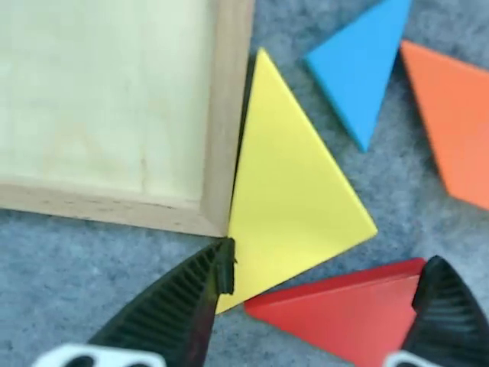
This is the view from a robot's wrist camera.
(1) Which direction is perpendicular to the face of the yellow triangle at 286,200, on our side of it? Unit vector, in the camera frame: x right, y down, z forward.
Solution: x=-0.21, y=0.37, z=-0.91
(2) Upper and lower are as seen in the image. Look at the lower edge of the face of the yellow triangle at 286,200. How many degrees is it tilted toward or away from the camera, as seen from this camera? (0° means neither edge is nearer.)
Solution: away by 24 deg
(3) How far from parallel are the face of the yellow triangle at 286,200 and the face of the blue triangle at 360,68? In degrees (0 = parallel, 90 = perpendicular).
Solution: 8 deg
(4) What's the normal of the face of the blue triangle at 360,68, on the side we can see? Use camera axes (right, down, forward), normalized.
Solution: x=-0.06, y=0.38, z=-0.92
